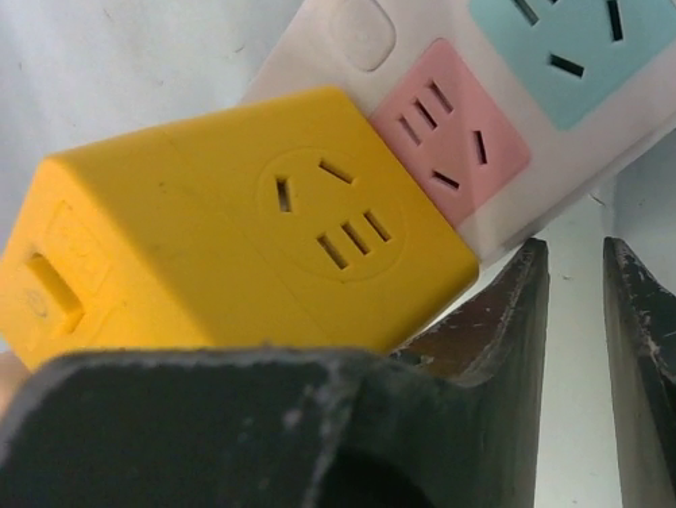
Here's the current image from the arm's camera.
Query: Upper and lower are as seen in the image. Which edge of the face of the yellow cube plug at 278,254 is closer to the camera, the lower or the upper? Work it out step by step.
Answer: Normal (right, down, forward): x=0.43, y=-0.41, z=-0.81
Result: the lower edge
